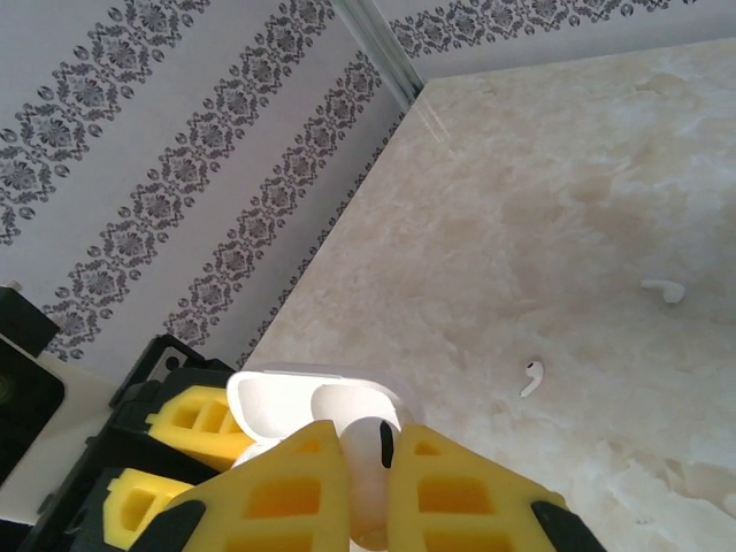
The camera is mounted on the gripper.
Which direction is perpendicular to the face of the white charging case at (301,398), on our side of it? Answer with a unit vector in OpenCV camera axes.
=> (-0.53, 0.27, -0.80)
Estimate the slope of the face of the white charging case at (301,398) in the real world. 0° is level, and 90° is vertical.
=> 47°.
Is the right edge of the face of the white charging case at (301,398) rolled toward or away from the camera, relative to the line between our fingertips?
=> Toward.
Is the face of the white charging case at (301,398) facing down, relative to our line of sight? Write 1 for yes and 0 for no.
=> 1
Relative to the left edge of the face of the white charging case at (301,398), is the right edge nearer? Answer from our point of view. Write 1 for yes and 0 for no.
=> 1
